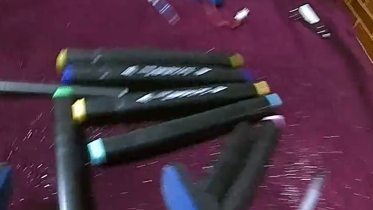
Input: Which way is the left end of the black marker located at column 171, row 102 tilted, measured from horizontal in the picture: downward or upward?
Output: down
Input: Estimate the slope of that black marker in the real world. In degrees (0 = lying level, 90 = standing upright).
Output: 1 degree
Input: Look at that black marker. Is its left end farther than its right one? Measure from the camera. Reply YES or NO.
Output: NO
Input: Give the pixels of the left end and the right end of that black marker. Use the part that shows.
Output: column 72, row 115 and column 269, row 87
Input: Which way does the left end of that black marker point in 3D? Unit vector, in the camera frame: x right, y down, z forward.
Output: [-0.91, 0.14, -0.39]
